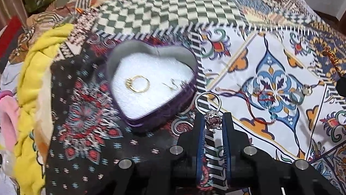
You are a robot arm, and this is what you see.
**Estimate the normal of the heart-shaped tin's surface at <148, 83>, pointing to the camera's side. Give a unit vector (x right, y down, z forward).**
x=-0.02, y=-0.56, z=-0.83

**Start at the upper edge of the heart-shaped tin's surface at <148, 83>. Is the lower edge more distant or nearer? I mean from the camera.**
Nearer.

